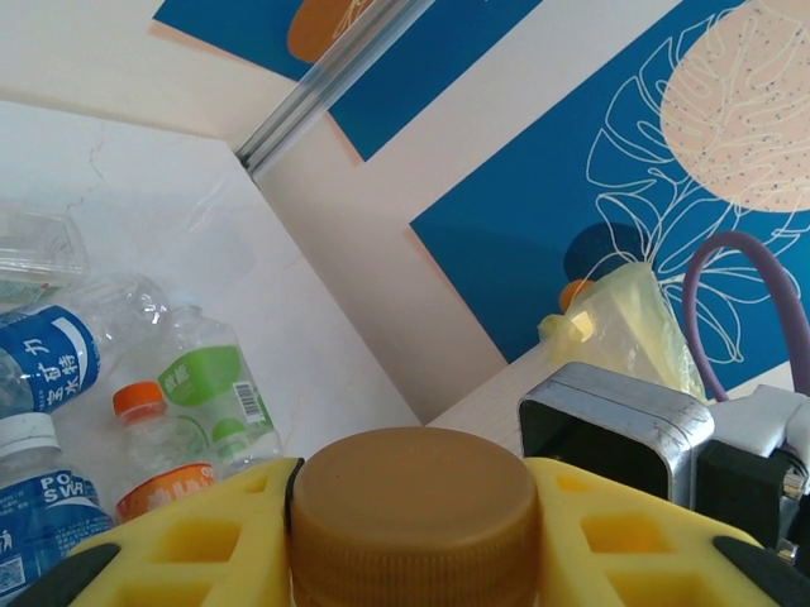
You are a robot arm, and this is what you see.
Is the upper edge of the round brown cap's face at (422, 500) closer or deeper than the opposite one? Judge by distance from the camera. deeper
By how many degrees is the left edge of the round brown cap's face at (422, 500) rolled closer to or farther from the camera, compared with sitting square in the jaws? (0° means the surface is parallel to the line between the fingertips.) 2 degrees closer to the camera
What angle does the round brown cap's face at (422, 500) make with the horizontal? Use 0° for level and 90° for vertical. 50 degrees
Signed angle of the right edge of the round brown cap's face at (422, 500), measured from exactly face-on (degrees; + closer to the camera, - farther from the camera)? -3
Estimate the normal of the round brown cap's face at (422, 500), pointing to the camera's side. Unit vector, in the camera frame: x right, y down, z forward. (0.02, -0.97, -0.25)
